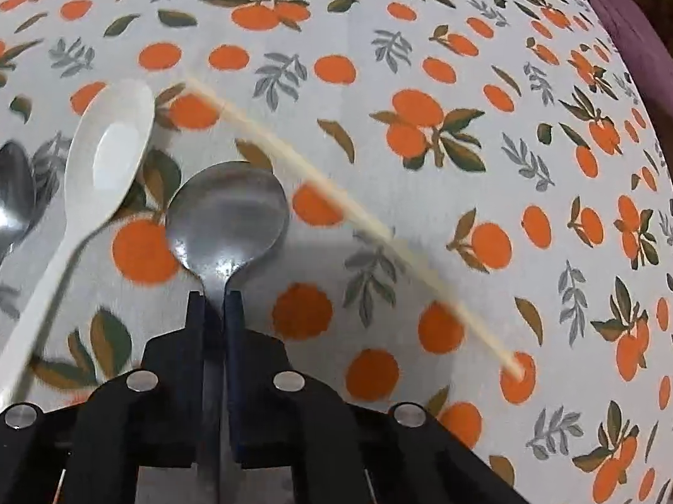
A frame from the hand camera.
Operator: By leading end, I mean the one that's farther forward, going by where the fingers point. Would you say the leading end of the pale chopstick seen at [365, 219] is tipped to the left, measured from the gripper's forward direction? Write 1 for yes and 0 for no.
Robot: 1
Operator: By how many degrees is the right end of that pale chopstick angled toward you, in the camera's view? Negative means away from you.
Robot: 3
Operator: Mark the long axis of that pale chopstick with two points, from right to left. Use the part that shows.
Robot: [525, 375] and [187, 78]
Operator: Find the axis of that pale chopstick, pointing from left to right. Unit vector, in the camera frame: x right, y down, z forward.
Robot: x=0.75, y=0.66, z=-0.04
